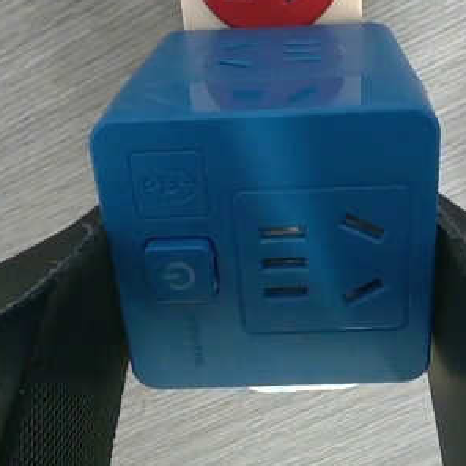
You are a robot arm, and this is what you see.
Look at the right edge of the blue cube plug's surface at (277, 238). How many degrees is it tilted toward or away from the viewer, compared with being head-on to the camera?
3° toward
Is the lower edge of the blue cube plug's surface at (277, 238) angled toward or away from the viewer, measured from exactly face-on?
away
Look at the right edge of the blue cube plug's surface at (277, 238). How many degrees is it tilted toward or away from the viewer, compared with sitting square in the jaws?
1° toward
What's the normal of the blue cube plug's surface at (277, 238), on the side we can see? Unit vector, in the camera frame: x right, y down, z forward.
(-0.10, 0.53, -0.84)
